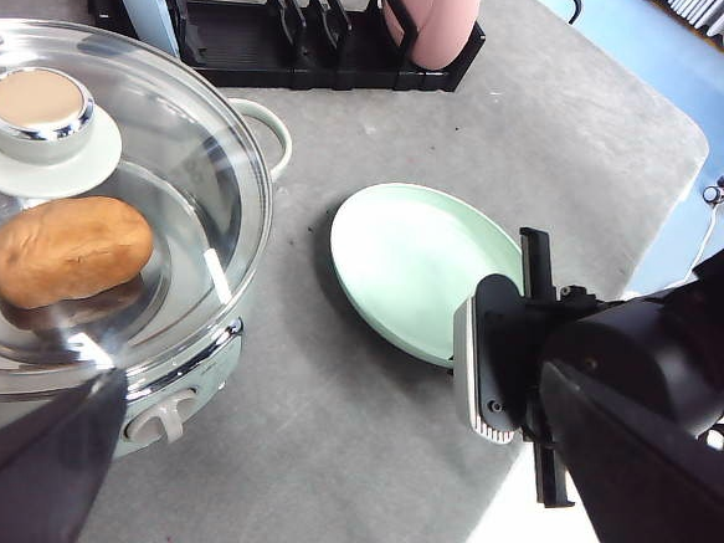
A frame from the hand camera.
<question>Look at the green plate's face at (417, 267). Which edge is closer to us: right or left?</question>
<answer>Left.</answer>
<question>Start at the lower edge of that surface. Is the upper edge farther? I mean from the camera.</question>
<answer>Yep.</answer>
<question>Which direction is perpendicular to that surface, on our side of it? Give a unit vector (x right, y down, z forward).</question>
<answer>(0.33, -0.51, -0.79)</answer>
